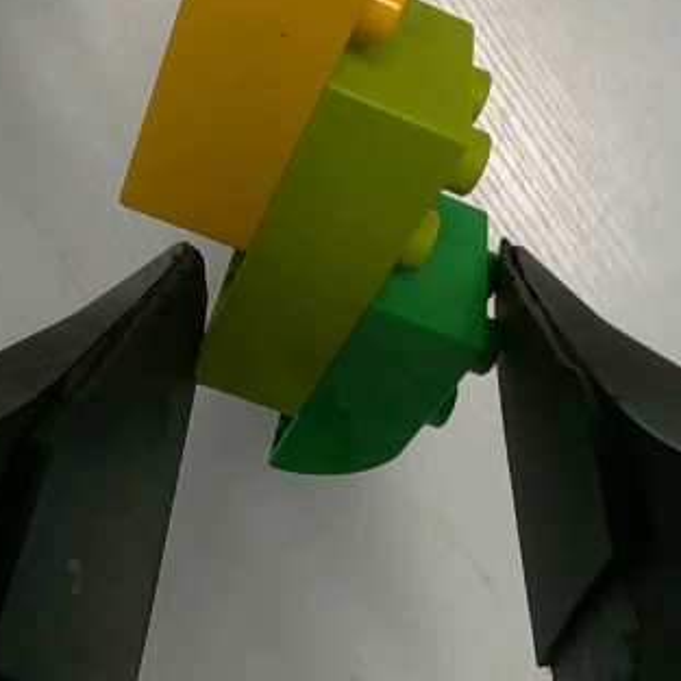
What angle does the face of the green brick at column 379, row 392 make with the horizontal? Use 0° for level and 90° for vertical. 40 degrees
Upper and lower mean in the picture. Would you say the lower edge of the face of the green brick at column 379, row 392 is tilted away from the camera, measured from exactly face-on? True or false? true
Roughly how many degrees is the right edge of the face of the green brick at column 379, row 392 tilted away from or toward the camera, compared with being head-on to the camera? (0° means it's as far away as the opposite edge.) 8 degrees toward
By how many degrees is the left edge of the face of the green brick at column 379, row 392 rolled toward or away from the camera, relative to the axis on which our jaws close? 5 degrees away
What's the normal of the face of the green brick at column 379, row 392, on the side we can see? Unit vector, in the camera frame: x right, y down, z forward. (-0.13, 0.72, -0.68)
